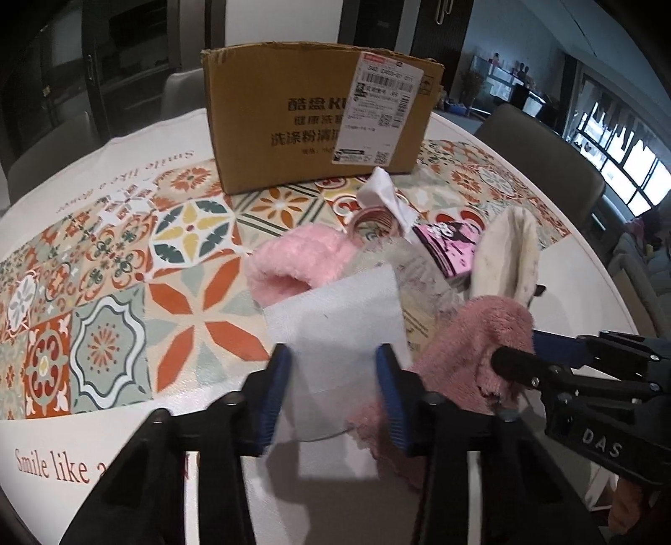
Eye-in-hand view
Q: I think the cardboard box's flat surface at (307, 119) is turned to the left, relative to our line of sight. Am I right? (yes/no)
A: No.
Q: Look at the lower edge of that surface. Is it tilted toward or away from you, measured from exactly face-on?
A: Away.
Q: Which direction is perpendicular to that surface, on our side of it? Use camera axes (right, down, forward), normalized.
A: x=0.36, y=0.77, z=-0.53
